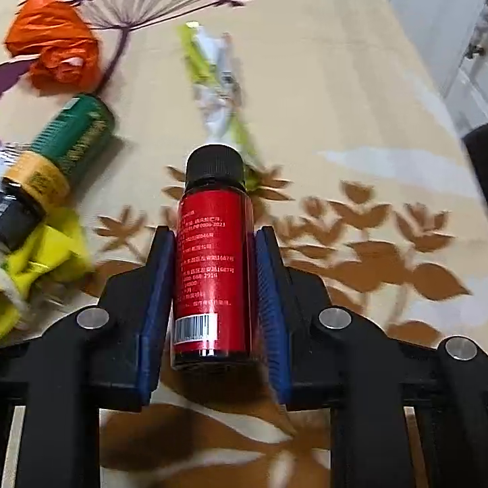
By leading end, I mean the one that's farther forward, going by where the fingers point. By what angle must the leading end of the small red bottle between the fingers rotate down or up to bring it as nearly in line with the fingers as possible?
Turn it down by 31 degrees.
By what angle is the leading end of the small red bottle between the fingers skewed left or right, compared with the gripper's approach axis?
0 degrees.
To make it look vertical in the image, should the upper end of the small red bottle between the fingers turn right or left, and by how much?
0 degrees.
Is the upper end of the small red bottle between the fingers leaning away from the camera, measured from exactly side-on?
Yes.
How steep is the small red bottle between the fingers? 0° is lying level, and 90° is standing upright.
1 degree.
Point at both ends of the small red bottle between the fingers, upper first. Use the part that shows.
column 214, row 144 and column 214, row 369
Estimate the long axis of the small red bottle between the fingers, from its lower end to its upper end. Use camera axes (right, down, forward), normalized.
(-0.04, -0.87, 0.48)
